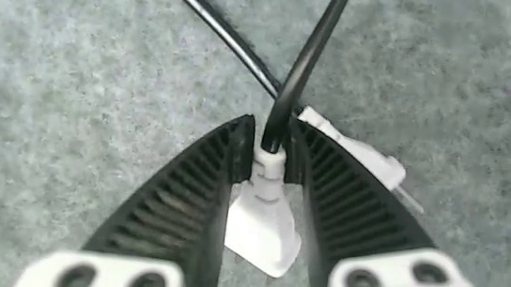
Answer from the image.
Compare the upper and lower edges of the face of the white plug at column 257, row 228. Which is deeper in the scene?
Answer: Lower.
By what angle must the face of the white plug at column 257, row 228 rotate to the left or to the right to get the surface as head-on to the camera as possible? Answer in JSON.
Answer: {"turn": "right", "degrees": 14}
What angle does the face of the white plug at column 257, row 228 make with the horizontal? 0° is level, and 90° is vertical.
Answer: 14 degrees.
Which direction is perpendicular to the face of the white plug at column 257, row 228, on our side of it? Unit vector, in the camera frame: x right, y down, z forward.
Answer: (-0.21, 0.44, -0.87)
